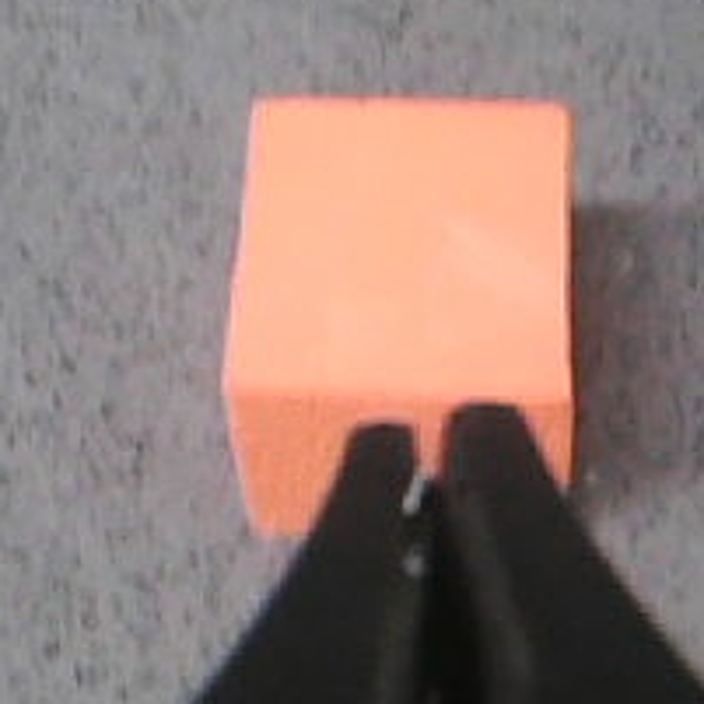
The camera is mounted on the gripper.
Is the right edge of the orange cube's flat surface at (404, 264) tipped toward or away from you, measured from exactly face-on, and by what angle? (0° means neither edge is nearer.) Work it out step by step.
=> Normal (right, down, forward): [-0.05, -0.50, -0.87]
Result: 2° toward
